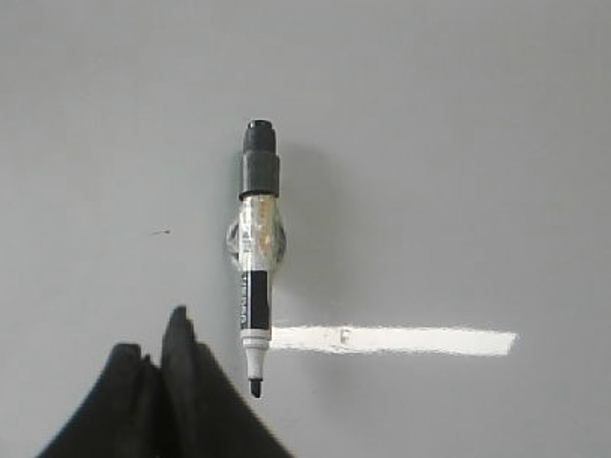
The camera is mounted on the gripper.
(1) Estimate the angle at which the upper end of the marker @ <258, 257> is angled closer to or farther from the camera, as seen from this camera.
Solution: 13 deg farther.
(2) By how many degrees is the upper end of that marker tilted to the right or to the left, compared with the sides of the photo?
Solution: 2 deg right.
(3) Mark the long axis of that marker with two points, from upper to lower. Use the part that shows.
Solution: <262, 120> and <254, 396>
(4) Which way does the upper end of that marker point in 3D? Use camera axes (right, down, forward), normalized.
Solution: [0.01, -0.97, 0.26]
